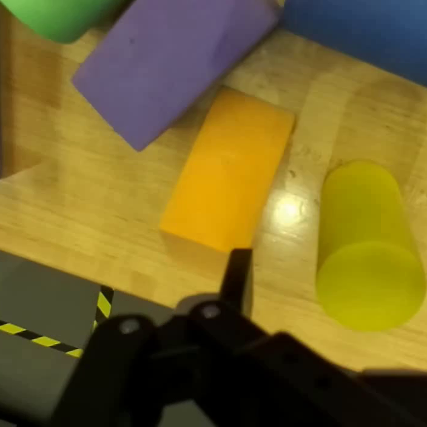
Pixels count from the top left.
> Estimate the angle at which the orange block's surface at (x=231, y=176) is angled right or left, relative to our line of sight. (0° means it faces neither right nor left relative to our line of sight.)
0°.
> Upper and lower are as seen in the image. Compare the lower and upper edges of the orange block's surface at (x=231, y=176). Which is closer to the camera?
Lower.
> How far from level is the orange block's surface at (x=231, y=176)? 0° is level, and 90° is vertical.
54°.
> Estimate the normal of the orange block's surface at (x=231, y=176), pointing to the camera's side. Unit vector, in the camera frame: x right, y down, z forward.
x=-0.04, y=-0.46, z=-0.89
